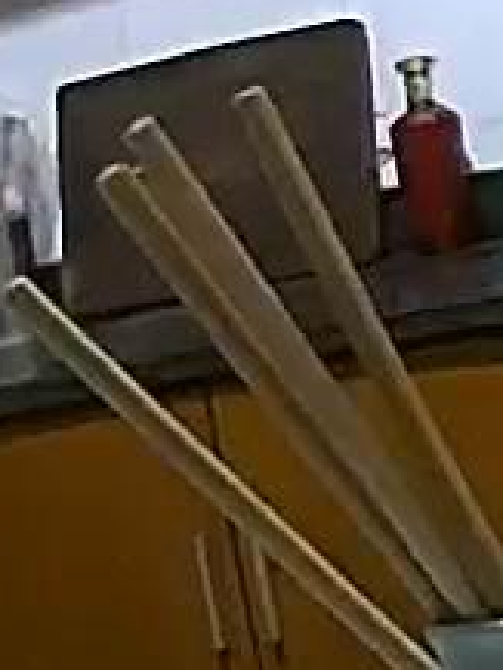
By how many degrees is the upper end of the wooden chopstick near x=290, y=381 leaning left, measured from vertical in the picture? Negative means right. 35
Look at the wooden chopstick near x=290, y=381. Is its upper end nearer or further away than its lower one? Nearer.
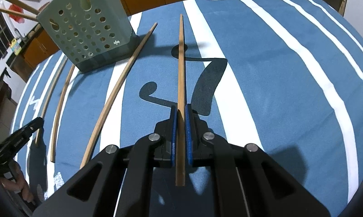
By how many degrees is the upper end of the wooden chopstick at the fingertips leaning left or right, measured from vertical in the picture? 0°.
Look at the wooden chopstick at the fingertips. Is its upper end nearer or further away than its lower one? Further away.
